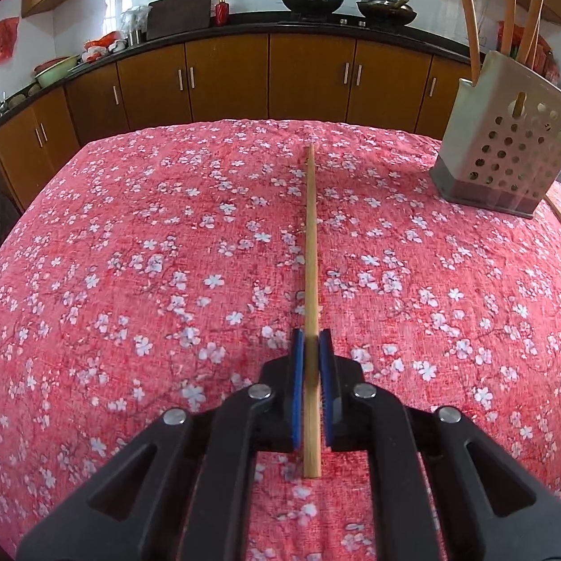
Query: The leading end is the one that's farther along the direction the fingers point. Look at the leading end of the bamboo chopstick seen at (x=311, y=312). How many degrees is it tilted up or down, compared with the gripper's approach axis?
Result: up by 36°
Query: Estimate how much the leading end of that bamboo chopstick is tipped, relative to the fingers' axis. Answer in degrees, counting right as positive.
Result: 0
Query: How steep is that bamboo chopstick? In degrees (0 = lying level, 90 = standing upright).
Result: 0°
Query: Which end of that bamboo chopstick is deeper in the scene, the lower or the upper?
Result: upper
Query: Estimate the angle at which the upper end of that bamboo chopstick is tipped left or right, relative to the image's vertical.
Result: 0°
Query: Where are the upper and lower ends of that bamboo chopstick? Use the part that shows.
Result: (x=310, y=145) and (x=311, y=477)
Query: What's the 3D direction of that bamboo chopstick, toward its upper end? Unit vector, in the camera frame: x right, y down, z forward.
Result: (0.07, -0.80, 0.59)
